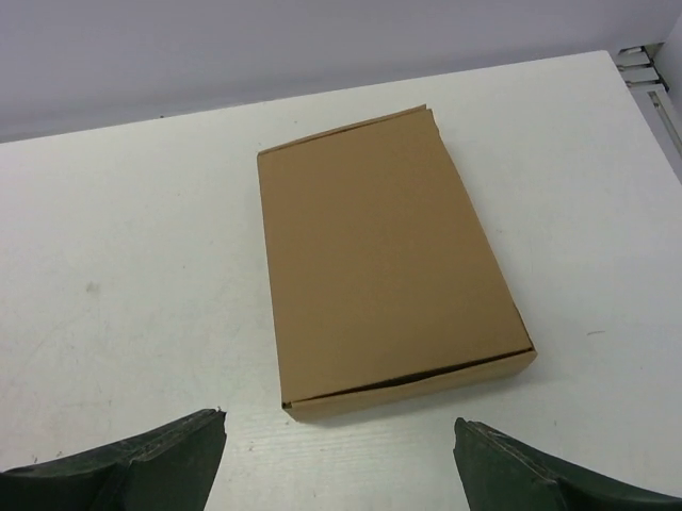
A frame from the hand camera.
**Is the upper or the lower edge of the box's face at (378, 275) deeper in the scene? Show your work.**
Normal (right, down, forward): x=-0.15, y=-0.47, z=-0.87
Result: the upper edge

